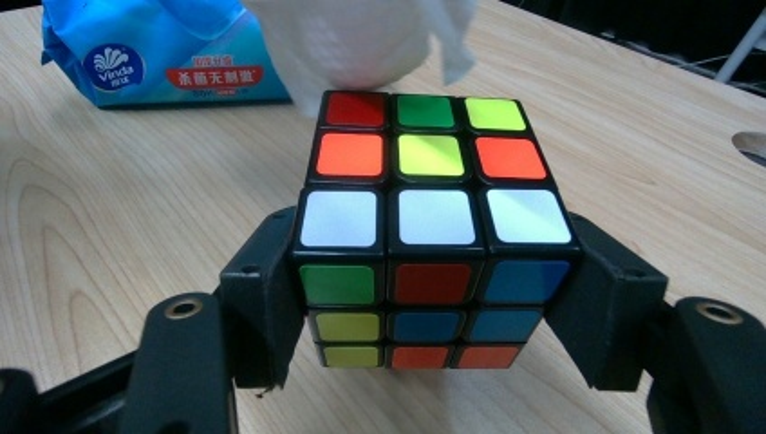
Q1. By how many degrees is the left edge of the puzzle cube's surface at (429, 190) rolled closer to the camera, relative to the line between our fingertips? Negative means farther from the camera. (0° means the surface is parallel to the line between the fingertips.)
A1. 1

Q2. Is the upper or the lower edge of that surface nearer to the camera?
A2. the lower edge

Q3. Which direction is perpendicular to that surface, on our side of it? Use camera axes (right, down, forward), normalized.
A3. x=0.03, y=-0.60, z=-0.80

